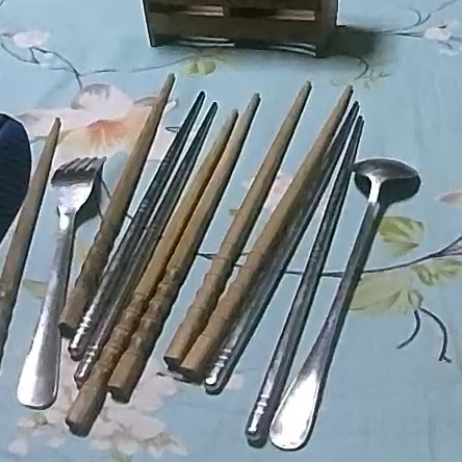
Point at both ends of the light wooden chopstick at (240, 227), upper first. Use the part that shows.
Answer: (308, 82) and (170, 369)
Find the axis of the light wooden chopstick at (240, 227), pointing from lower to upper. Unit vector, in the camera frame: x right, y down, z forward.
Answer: (0.31, -0.64, 0.70)
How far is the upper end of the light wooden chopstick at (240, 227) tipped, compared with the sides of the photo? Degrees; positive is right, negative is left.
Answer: 26
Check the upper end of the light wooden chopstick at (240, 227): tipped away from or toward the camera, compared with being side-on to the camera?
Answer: away from the camera
